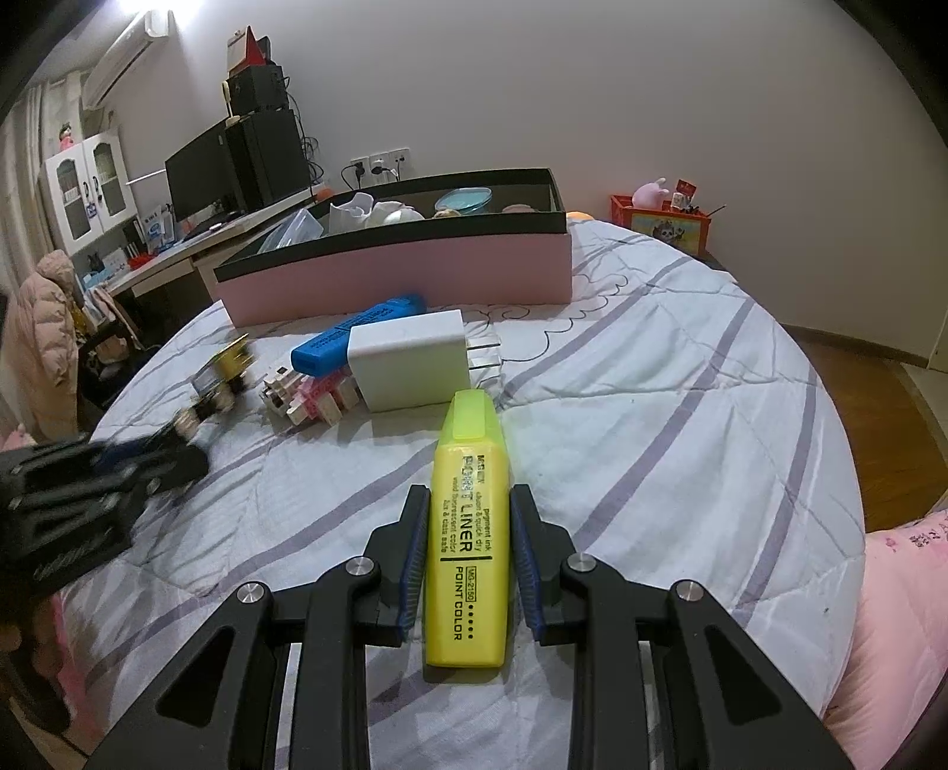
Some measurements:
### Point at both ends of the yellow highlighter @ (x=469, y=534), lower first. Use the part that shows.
(x=462, y=677) and (x=476, y=389)

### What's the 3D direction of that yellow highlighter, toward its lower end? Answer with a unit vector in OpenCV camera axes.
(-0.03, 0.70, -0.71)

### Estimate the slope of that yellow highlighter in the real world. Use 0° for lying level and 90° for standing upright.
4 degrees.

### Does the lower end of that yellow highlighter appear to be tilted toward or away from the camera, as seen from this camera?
Toward the camera.

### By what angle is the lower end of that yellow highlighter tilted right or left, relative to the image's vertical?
3 degrees left.

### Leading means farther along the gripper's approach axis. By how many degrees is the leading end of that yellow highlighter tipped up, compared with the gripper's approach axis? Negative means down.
33

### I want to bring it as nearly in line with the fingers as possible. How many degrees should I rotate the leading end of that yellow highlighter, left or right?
Turn it 3 degrees left.

